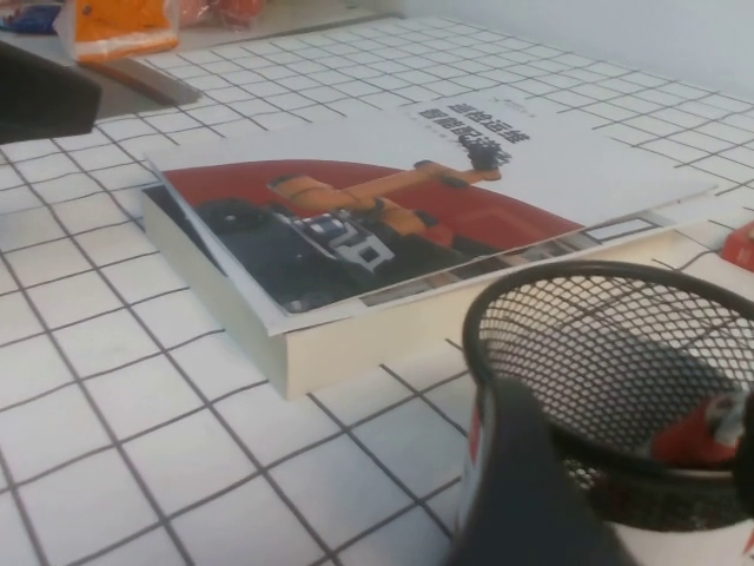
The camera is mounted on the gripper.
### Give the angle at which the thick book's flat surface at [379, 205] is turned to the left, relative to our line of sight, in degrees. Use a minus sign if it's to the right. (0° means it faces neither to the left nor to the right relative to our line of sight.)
-4

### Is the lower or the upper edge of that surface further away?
The upper edge

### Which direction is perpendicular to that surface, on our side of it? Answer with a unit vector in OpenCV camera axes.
(0.03, -0.84, -0.54)

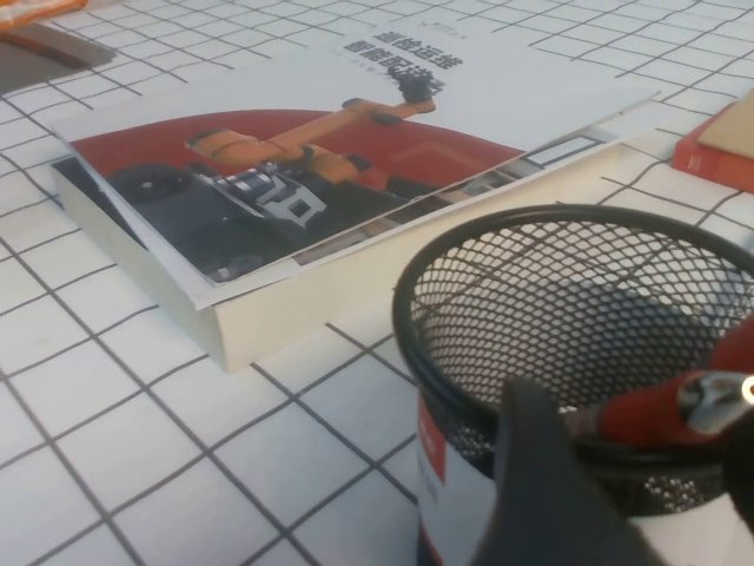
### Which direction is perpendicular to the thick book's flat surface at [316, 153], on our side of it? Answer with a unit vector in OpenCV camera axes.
(-0.04, -0.80, -0.60)

